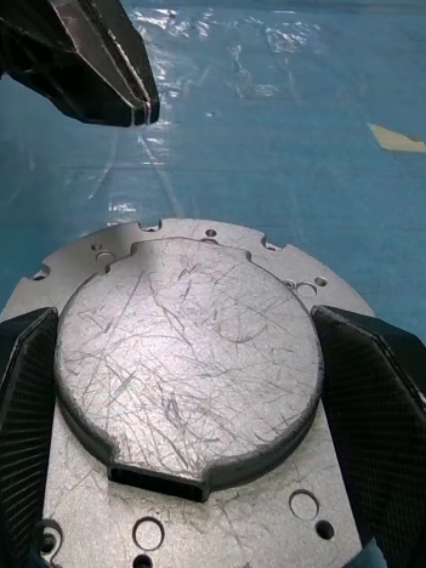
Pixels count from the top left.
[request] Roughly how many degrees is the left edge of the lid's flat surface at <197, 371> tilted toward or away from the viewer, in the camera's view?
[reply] toward by 8°
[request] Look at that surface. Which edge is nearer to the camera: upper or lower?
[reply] lower
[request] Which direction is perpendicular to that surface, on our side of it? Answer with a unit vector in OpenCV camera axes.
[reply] [0.14, -0.67, -0.73]
